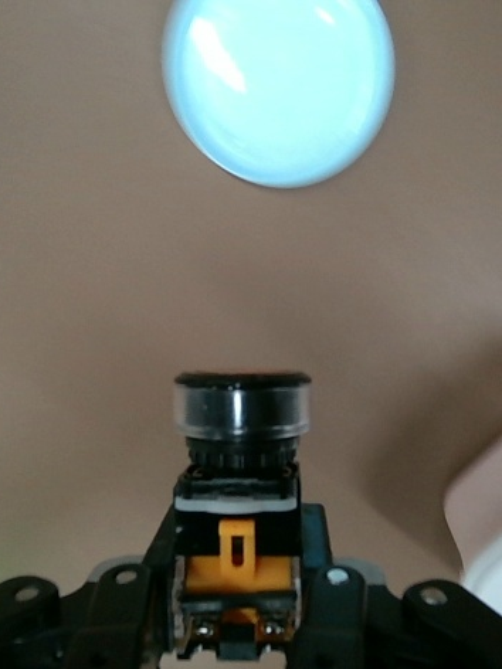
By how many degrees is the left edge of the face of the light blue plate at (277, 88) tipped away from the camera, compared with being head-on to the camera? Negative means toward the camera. -2
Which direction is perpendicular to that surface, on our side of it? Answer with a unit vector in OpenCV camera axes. [0.00, 0.30, -0.95]
